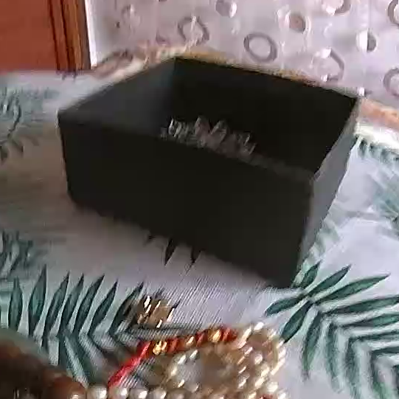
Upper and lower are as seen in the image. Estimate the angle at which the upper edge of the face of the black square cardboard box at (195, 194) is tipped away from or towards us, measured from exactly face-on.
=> towards us by 31°
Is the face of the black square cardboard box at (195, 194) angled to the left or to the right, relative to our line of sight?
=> to the left
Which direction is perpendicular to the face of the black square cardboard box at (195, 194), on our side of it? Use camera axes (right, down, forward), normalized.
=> x=-0.45, y=0.47, z=-0.76
